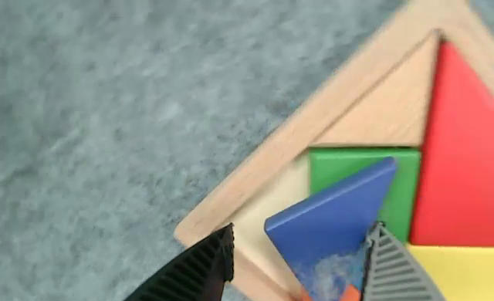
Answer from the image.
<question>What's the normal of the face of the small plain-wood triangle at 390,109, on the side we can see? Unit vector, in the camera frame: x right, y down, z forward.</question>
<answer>[-0.09, 0.26, -0.96]</answer>
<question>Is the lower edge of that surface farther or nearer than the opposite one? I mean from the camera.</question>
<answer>Farther.</answer>
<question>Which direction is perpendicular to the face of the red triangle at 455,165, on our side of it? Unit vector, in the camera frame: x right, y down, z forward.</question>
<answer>[-0.05, 0.27, -0.96]</answer>
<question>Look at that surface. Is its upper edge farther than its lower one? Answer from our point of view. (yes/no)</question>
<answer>No.</answer>
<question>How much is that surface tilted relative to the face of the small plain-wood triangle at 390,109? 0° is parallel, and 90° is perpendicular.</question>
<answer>2°.</answer>
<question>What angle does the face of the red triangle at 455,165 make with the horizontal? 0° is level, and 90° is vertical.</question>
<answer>1°.</answer>
